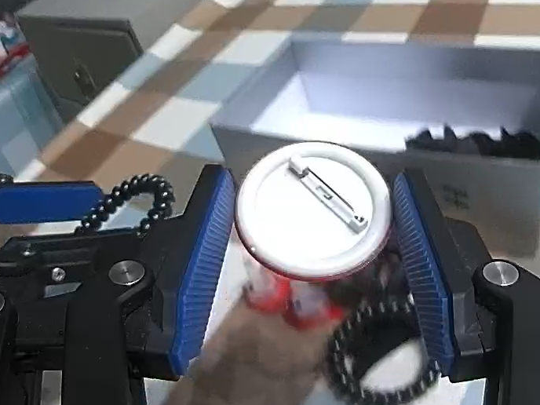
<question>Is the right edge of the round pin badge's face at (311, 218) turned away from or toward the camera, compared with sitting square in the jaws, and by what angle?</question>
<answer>Away by 1 degree</answer>
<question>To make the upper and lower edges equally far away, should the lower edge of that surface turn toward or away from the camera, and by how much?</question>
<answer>Turn it away from the camera by 23 degrees</answer>
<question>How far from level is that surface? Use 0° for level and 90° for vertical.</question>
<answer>24 degrees</answer>
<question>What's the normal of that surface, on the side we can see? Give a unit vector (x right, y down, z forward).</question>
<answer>[-0.06, -0.43, -0.90]</answer>
